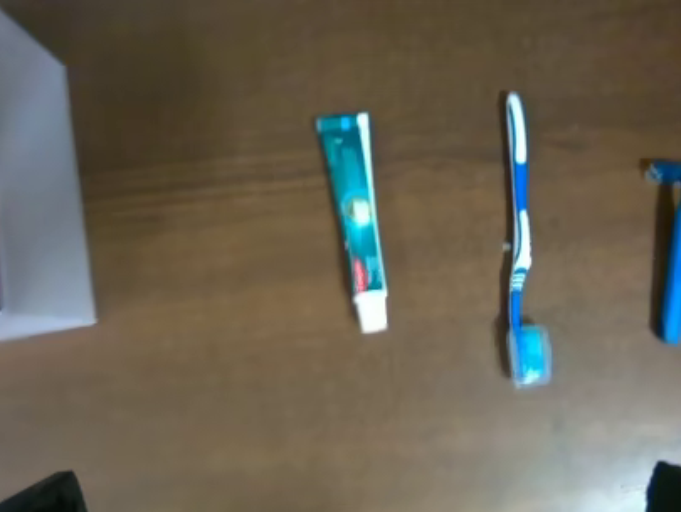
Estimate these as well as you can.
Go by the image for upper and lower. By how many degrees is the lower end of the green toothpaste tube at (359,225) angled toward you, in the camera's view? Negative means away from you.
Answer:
20
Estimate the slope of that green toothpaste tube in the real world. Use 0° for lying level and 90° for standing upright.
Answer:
6 deg.
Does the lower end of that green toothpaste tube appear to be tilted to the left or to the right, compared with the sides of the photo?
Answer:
Right.
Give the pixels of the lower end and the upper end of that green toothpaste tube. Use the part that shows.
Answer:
(377,331) and (340,113)
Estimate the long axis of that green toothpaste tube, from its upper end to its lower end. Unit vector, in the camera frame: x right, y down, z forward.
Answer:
x=0.15, y=0.95, z=-0.28
